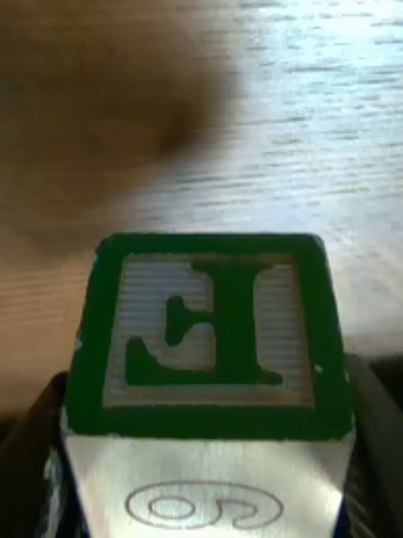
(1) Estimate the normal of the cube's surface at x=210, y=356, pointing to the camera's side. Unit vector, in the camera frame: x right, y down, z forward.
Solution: x=0.06, y=-0.62, z=-0.78
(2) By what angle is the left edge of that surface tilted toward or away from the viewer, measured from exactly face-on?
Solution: toward by 5 degrees
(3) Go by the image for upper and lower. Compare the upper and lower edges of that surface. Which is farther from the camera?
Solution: upper
